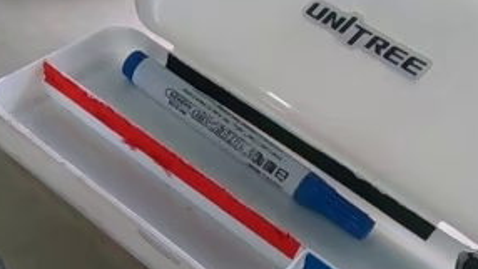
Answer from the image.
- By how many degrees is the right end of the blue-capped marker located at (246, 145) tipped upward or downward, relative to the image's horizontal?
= Downward by 35°.
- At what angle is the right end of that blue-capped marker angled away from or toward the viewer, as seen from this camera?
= Toward the viewer by 21°.
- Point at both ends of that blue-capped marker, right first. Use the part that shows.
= (370, 232) and (124, 60)
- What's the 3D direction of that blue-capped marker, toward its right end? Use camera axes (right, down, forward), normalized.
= (0.77, 0.54, -0.35)
